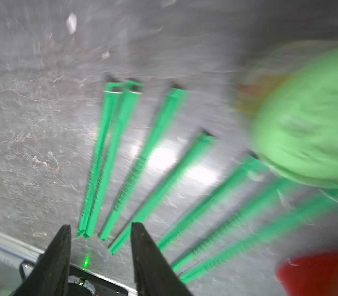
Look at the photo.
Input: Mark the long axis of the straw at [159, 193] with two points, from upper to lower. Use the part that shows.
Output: [209, 134] and [110, 251]
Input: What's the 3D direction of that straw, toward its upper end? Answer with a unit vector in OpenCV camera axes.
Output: (0.53, -0.74, -0.41)
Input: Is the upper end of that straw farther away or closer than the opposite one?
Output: closer
